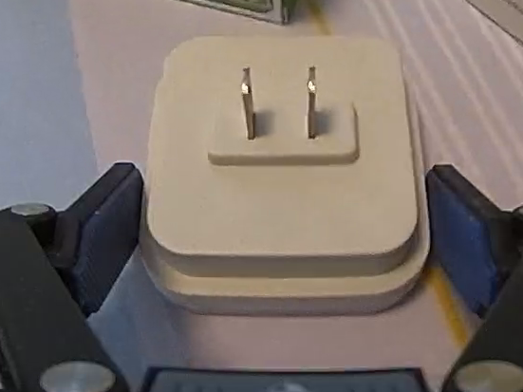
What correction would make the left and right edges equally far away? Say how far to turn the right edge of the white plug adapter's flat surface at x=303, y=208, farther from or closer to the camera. turn it 1 degree farther from the camera
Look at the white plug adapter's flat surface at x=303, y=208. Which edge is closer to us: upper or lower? the lower edge
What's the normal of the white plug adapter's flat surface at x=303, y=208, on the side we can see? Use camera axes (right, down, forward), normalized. x=-0.06, y=-0.44, z=-0.90
